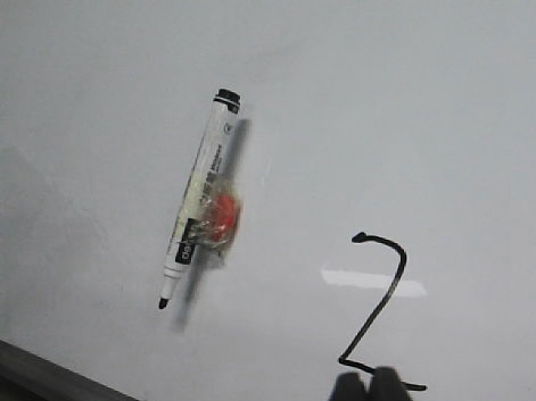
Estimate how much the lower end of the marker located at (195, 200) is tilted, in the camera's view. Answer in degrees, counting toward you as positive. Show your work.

Ends: lower (160, 308); upper (230, 91)
Axis, upper to lower (right, down, forward): [-0.32, 0.94, 0.09]
Result: -7

